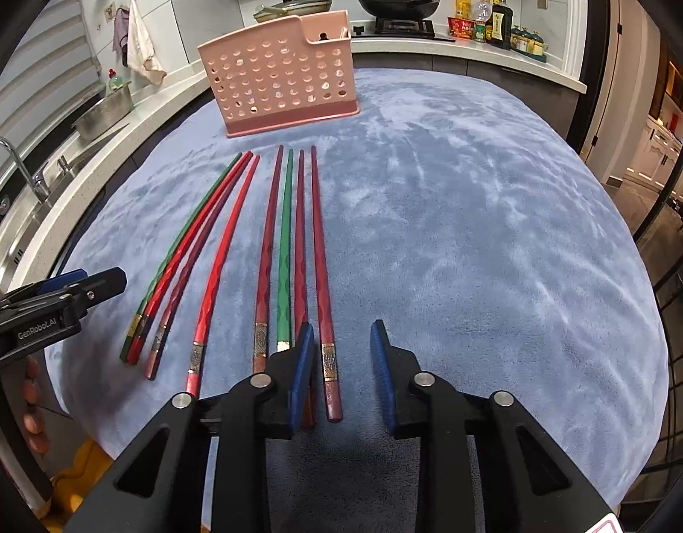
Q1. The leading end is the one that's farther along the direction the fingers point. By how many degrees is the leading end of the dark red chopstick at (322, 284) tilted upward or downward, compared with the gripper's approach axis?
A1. 39 degrees upward

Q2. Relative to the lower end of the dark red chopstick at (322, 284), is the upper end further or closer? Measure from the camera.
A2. further

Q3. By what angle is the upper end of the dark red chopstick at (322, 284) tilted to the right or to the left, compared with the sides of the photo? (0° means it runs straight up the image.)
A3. 5 degrees to the left

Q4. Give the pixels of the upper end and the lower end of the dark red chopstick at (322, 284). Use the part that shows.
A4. (313, 146) and (335, 422)

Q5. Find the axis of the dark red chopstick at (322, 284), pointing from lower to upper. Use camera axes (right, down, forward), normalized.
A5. (-0.11, -0.81, 0.58)

